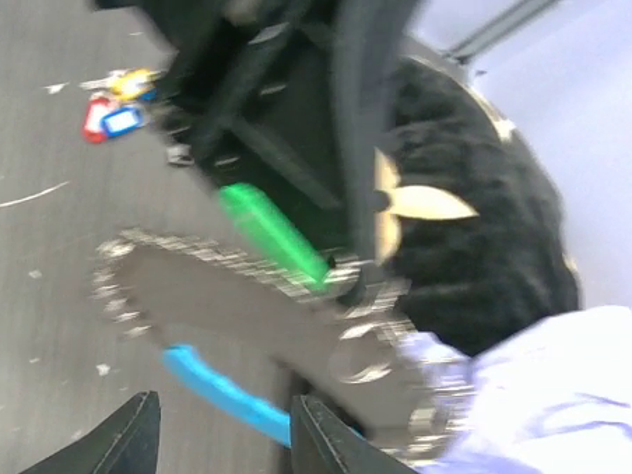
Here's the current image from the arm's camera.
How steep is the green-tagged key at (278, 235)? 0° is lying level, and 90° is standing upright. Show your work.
Ends: lower (326, 287); upper (228, 182)
Axis, upper to lower (right, down, forward): [0.68, 0.71, -0.19]
Up: [0.62, -0.29, -0.73]
Result: 21 deg
